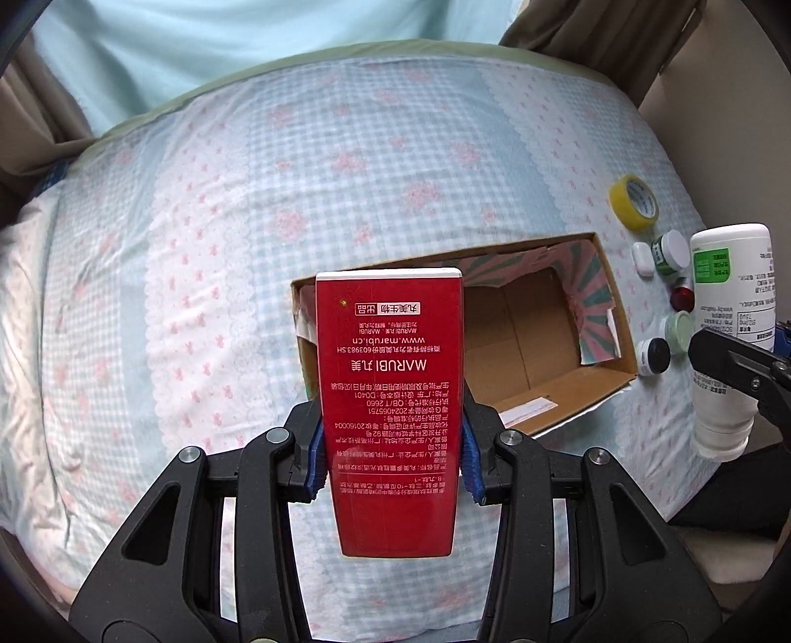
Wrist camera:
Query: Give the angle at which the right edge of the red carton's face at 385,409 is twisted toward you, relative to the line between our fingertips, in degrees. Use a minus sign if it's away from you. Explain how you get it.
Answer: Normal (right, down, forward): [-0.02, 0.05, -1.00]
Line between the fingertips: [1.00, 0.01, 0.01]
Result: 2
